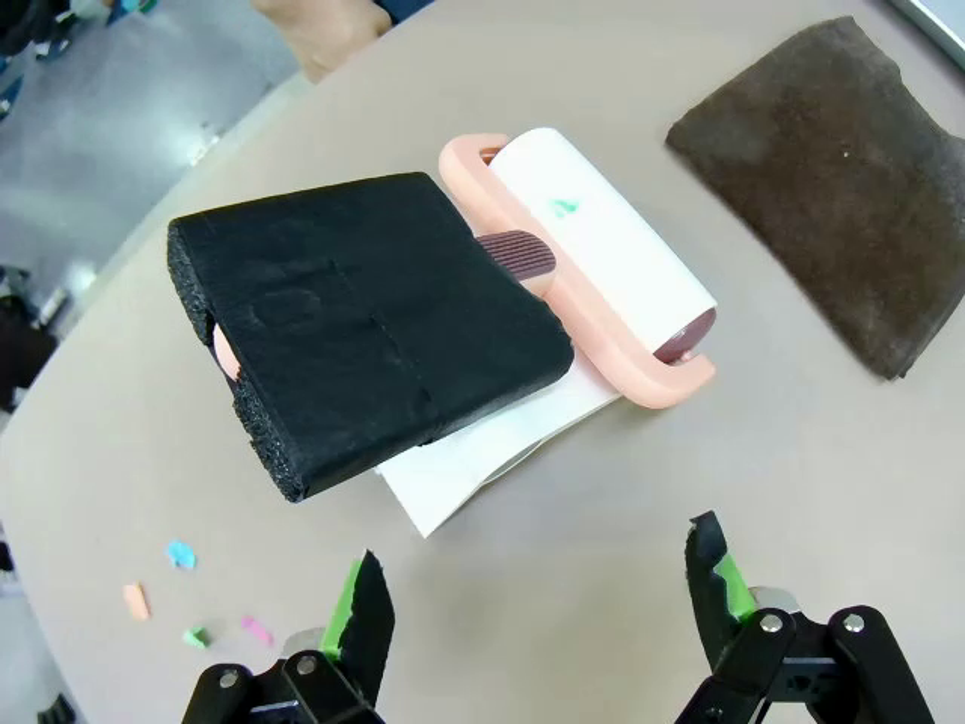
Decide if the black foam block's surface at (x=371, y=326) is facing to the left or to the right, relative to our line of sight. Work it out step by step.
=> Normal (right, down, forward): (0.40, -0.54, -0.74)
Result: To the right.
